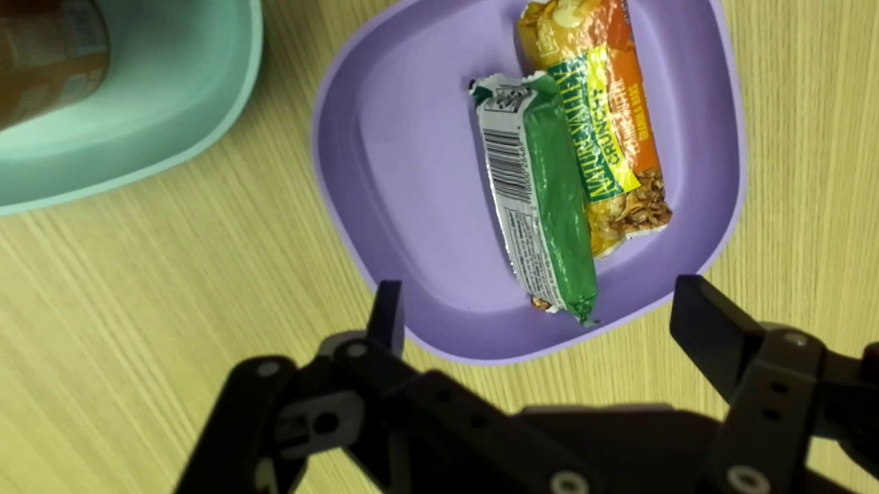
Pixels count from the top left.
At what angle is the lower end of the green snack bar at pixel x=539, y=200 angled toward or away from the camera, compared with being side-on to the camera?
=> away by 22 degrees
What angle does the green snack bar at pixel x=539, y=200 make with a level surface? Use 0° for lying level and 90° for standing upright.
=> 4 degrees
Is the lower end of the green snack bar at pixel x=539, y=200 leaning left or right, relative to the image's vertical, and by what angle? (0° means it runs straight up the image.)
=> right by 14 degrees
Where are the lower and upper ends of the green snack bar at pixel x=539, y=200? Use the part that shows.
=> x=570, y=327 and x=508, y=69
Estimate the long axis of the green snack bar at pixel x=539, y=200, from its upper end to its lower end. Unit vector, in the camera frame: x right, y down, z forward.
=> (0.29, 0.88, 0.38)
